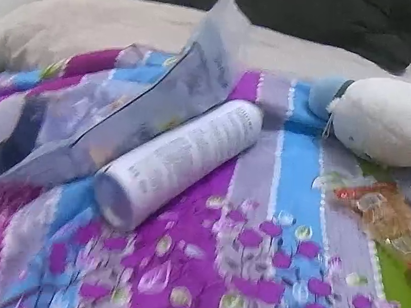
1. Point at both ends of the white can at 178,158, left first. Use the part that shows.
99,211 and 261,113
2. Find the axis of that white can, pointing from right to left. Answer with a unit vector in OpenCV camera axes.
(-0.63, 0.35, -0.69)
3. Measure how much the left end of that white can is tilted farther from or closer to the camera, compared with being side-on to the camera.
42 degrees closer
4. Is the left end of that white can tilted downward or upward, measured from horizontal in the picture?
Down
